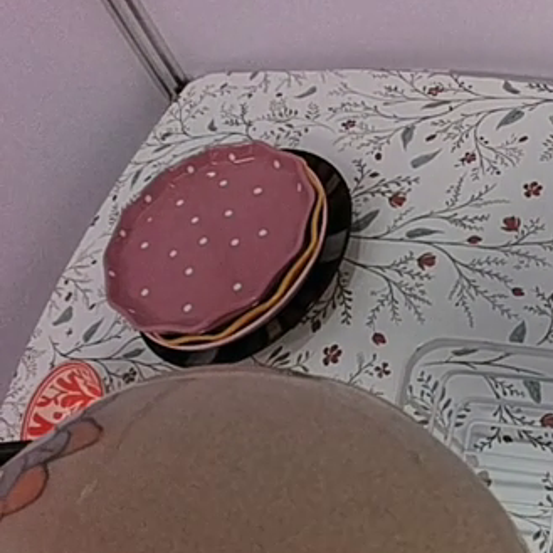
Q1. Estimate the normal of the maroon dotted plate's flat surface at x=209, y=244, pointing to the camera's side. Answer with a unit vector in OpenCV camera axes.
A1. x=-0.33, y=-0.54, z=-0.77

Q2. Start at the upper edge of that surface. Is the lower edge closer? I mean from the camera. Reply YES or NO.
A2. YES

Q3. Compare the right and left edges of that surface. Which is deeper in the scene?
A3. Left

